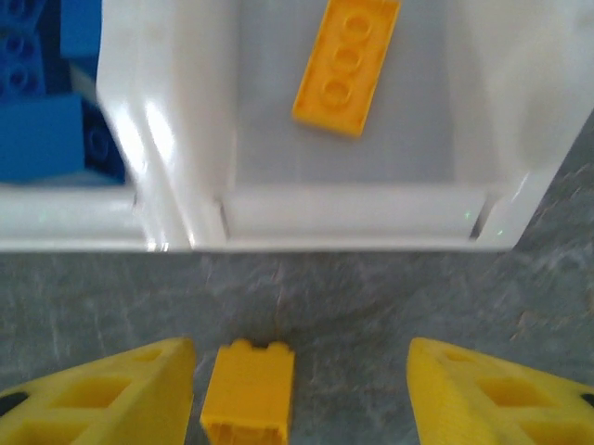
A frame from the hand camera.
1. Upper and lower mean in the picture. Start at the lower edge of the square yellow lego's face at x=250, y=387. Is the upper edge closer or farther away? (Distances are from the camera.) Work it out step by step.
Normal (right, down, forward): x=-0.03, y=-0.75, z=-0.67
Result: farther away
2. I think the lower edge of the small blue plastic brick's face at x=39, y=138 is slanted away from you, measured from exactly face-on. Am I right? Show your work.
Normal (right, down, forward): x=-0.05, y=-0.08, z=-1.00
Result: no
